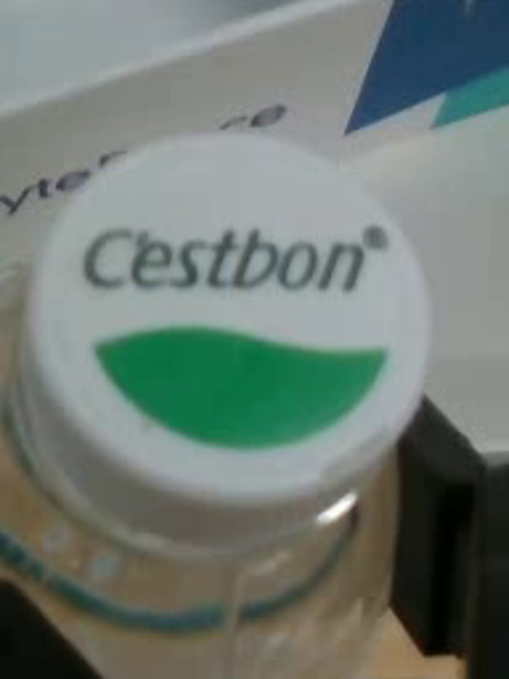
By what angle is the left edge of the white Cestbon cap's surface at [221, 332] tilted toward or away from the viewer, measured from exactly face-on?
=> 8° toward
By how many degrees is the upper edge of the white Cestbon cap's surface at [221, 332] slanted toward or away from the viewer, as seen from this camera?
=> 24° away
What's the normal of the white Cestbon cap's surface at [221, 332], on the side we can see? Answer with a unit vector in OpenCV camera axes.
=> (0.14, -0.41, -0.90)
